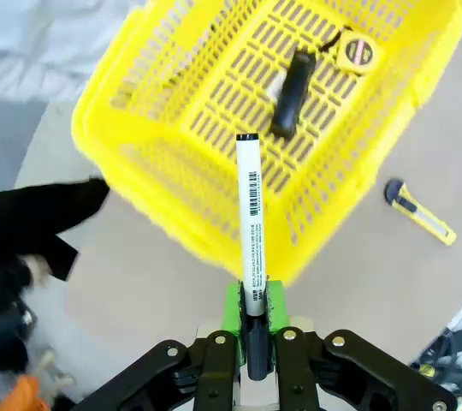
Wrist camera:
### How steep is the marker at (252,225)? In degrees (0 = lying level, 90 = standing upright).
4 deg

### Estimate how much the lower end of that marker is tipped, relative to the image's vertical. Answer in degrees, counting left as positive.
-2

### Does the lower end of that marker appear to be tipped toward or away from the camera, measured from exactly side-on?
away

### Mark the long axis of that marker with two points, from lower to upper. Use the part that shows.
(255,316) and (248,133)

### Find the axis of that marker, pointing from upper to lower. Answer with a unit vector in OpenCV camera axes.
(0.06, 0.97, 0.24)

